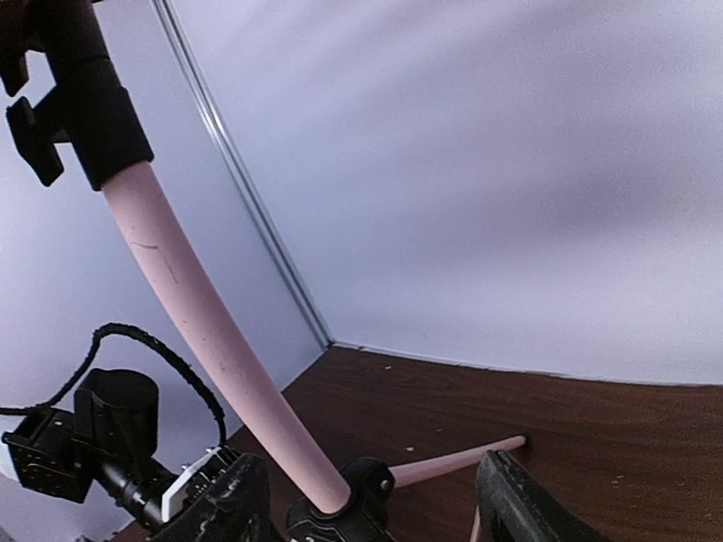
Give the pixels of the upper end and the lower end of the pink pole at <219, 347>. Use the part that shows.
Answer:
<121, 171> and <342, 507>
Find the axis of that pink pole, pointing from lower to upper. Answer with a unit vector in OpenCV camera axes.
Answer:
[-0.39, -0.86, -0.34]
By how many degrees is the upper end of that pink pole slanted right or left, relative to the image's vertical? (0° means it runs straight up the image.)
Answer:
Left by 33°.
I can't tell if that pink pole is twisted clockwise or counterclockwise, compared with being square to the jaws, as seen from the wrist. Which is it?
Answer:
Counterclockwise.
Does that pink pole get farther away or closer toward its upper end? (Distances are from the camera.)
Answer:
Closer.
